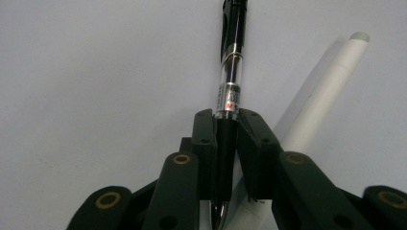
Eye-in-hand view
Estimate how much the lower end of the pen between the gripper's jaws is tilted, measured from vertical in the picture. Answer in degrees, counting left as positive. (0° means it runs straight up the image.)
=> 3
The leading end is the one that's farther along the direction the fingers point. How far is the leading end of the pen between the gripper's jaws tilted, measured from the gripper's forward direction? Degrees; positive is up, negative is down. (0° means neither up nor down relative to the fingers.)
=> 59
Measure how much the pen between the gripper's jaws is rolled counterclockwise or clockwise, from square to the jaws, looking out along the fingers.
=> 5° clockwise.
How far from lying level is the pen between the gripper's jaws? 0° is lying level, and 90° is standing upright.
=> 4°.
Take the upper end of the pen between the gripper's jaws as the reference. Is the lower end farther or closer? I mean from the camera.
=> Closer.
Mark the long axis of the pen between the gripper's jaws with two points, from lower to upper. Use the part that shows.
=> (221, 229) and (234, 0)
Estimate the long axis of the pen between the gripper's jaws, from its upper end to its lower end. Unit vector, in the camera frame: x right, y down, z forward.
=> (-0.08, 0.97, -0.23)
